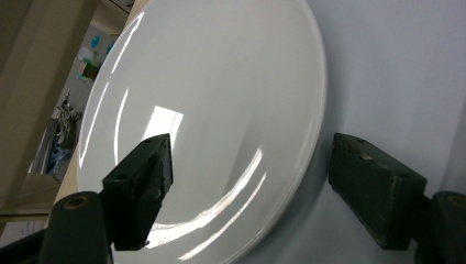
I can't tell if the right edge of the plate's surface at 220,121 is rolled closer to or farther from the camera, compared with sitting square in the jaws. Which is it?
closer
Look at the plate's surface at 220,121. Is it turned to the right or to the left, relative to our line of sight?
left
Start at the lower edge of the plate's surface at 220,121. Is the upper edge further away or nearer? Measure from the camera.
further away
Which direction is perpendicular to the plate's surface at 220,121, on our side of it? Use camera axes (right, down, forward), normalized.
[-0.52, -0.26, -0.81]
